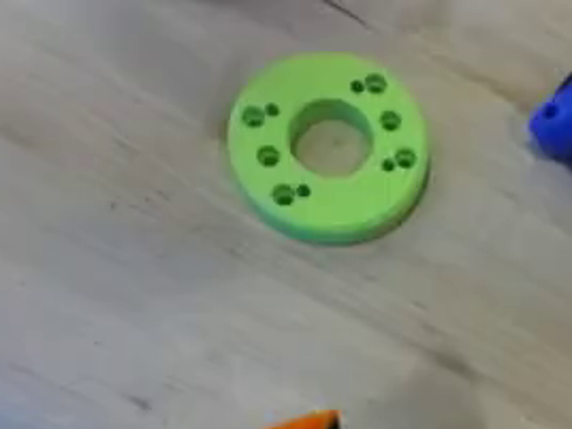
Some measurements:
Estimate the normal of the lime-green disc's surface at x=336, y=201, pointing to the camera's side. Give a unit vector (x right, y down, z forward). [-0.07, -0.35, -0.93]
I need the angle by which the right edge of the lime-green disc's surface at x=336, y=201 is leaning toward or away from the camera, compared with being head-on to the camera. Toward by 1°
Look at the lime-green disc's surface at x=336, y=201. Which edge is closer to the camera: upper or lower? Lower
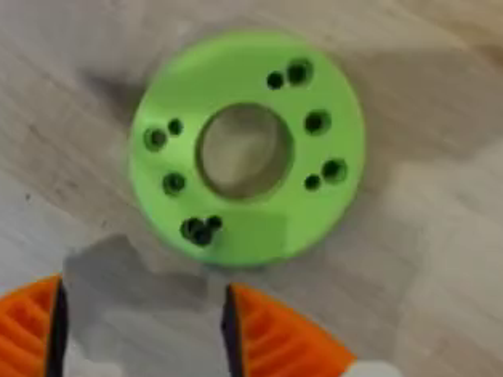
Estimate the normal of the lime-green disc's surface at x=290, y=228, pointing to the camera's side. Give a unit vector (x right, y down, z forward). [0.05, 0.06, -1.00]
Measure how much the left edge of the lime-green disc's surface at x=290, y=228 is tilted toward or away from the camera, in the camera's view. Toward by 7°
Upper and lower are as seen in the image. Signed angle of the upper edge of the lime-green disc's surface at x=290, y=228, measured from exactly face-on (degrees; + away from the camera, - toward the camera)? -7
